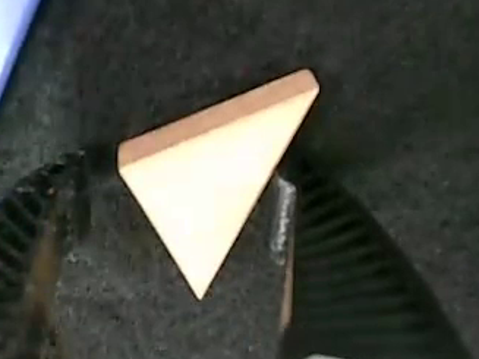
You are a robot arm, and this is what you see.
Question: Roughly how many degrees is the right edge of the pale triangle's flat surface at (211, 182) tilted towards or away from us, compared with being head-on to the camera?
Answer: 6 deg away from us.

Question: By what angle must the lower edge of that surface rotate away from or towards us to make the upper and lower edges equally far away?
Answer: Turn it 39 deg towards us.

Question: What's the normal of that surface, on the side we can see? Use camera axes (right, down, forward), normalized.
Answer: x=0.12, y=0.63, z=-0.77

